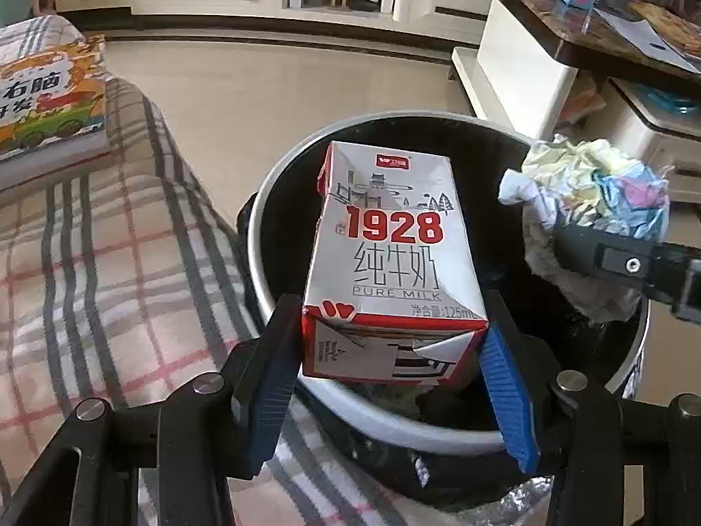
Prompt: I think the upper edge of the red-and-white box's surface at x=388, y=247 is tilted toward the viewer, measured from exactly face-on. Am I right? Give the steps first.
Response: Normal (right, down, forward): x=0.05, y=-0.67, z=-0.74
Result: No

